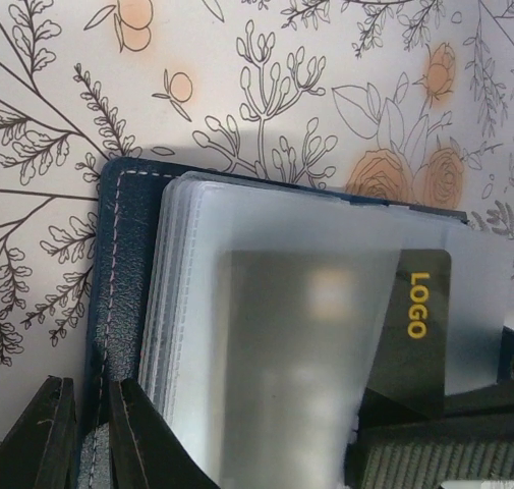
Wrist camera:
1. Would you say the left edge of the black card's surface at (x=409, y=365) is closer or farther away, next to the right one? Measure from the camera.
Closer.
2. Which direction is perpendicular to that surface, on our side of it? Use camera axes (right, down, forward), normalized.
(0.22, 0.03, -0.97)
